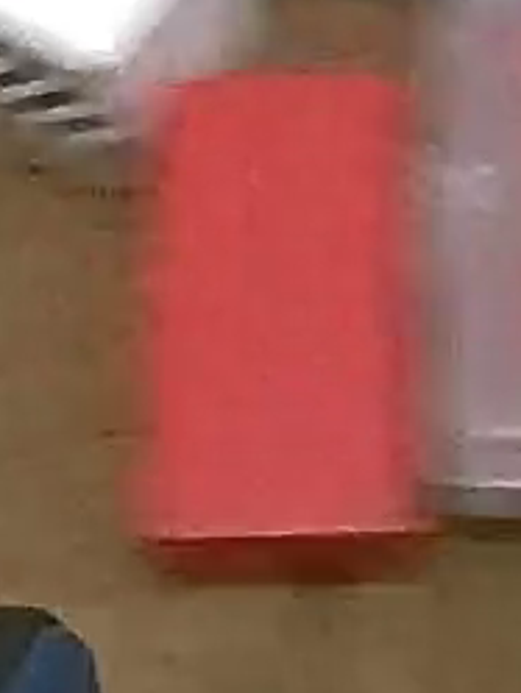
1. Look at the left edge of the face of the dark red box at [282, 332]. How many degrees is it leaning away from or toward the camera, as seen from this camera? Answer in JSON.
{"direction": "away", "degrees": 6}
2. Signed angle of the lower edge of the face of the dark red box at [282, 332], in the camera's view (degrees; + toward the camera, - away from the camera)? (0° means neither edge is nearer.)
24
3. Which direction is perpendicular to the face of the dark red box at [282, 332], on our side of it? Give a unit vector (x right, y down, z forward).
[-0.10, -0.40, -0.91]
